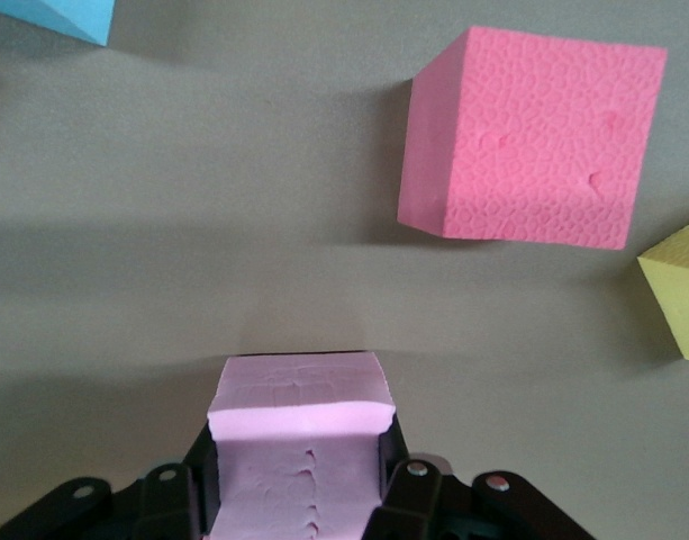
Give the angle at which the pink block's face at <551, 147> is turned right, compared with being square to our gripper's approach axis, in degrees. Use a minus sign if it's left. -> 5
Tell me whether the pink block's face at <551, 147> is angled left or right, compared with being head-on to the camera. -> right
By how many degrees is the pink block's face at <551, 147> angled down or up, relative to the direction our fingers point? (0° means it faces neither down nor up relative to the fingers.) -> 5° down
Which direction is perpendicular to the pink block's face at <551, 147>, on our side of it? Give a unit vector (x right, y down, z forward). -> (0.12, 0.20, -0.97)
